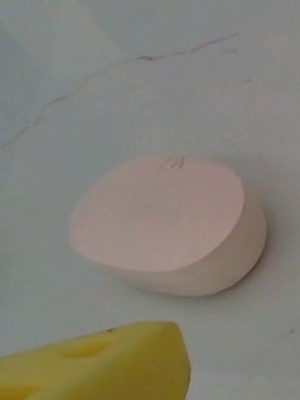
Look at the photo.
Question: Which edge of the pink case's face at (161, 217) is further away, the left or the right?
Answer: left

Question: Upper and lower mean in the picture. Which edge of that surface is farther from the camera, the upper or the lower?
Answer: upper

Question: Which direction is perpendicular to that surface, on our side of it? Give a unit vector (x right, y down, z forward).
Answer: x=-0.53, y=-0.52, z=-0.67

